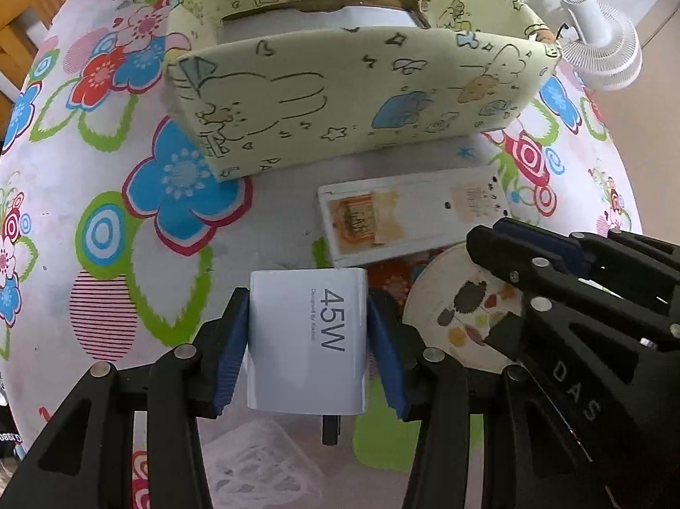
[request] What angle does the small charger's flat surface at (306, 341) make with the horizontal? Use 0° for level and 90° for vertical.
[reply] 12°
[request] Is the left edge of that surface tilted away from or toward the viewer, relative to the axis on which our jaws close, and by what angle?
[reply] 9° away from the viewer
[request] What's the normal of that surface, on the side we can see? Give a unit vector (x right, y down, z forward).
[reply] (-0.03, -0.19, -0.98)
